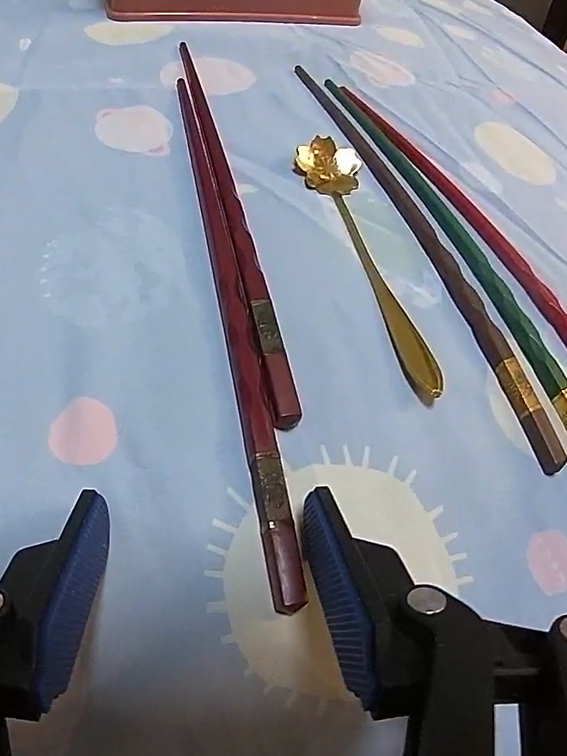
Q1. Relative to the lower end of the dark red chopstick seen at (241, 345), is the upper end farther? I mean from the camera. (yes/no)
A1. Yes

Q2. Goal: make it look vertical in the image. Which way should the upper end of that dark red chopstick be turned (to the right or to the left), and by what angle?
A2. Turn it 12° right

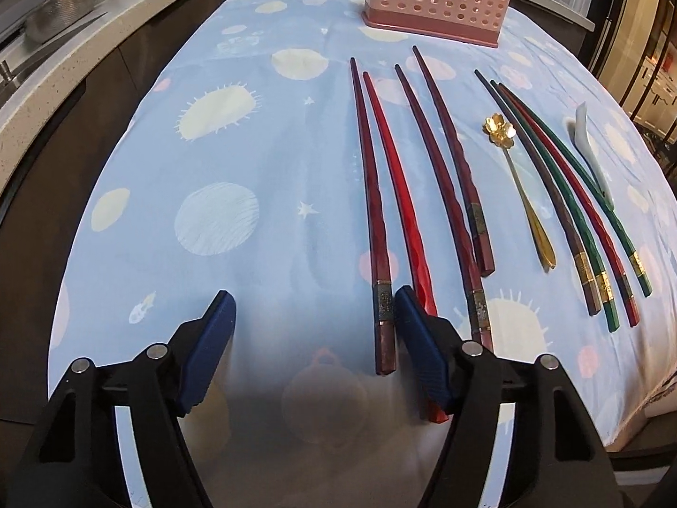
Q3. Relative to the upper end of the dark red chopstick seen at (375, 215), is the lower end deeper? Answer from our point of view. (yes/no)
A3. No

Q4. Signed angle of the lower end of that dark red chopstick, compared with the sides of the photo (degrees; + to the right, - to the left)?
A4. 6

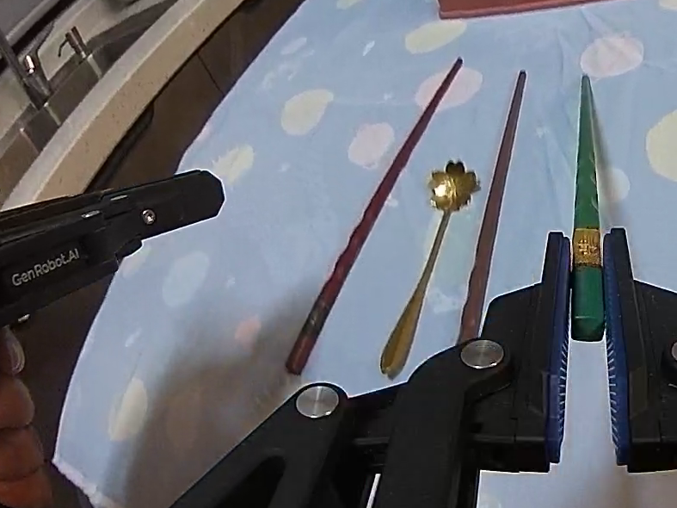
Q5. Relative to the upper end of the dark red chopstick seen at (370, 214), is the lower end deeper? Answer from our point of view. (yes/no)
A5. No

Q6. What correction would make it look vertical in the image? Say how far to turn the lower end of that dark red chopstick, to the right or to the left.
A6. Turn it 28° right

